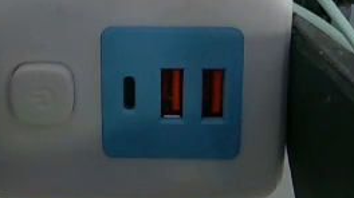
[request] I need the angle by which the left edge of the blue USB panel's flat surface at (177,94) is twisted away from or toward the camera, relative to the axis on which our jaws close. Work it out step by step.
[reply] Normal (right, down, forward): [-0.02, 0.41, -0.91]
Line between the fingertips: [1.00, 0.01, 0.03]
Result: away from the camera by 3°
